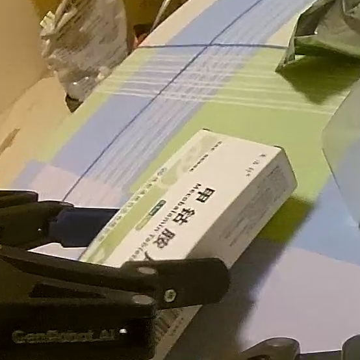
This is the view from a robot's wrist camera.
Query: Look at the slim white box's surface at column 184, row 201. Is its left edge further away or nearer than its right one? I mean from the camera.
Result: Further away.
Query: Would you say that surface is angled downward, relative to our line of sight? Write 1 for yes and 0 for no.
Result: 0
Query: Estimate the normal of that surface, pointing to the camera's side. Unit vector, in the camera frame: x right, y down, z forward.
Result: (-0.46, -0.72, -0.51)
